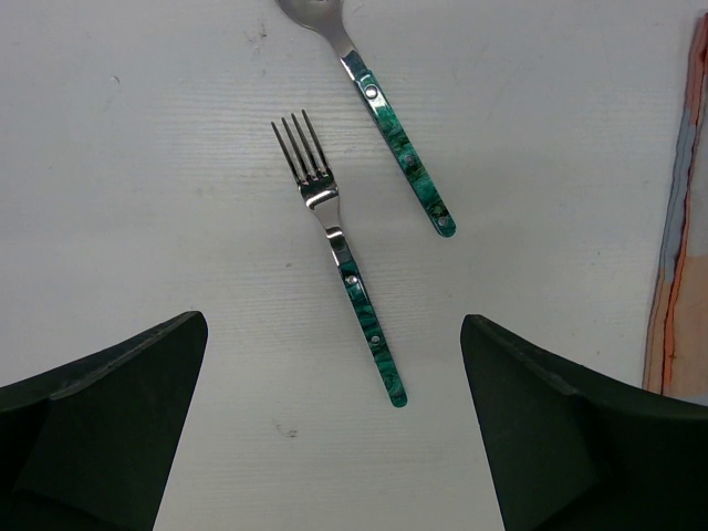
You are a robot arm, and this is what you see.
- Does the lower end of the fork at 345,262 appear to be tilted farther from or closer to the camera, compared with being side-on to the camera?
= Farther
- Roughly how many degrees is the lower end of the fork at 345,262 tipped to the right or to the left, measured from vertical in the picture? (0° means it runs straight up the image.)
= Right by 21°
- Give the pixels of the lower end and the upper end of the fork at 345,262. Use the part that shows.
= 401,406 and 289,115
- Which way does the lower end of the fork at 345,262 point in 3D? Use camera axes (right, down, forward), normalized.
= (0.35, 0.92, 0.16)
